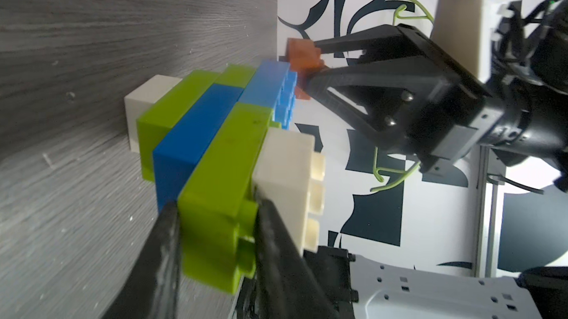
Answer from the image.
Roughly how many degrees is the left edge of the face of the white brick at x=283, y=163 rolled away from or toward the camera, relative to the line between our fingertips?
1 degree toward

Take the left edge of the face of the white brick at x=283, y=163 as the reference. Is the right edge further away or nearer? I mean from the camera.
further away

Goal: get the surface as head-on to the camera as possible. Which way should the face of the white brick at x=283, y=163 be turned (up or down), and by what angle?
turn it 48 degrees down

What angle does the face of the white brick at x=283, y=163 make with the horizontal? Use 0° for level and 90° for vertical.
83 degrees

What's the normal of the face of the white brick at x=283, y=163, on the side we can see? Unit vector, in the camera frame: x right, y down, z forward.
[0.13, -0.75, -0.65]

